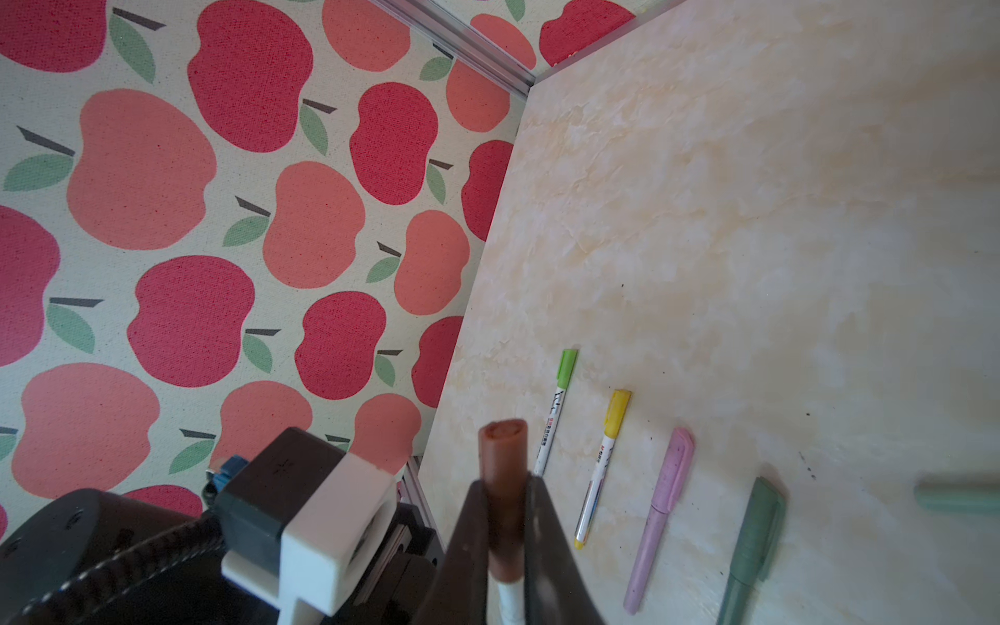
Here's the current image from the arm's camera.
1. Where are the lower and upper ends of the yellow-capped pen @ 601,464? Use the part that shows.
577,548 and 623,389
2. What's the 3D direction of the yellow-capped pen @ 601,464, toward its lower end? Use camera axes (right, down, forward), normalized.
[-0.27, 0.96, 0.09]
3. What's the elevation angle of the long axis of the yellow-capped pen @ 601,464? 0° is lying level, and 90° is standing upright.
1°.
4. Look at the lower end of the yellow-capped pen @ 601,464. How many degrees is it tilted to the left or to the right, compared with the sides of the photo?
16° left.
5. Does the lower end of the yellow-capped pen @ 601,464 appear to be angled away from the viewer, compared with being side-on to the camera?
Yes.
